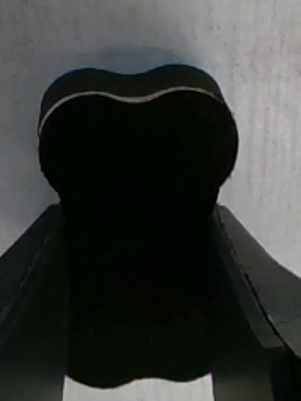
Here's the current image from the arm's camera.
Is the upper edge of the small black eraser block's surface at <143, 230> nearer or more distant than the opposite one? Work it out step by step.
Normal (right, down, forward): x=0.10, y=0.43, z=-0.90
Result: Nearer
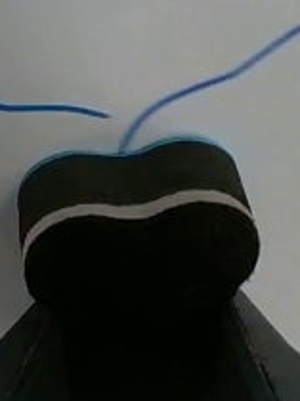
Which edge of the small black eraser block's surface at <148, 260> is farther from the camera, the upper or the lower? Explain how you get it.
Normal (right, down, forward): x=0.10, y=0.58, z=-0.81
Result: The lower edge
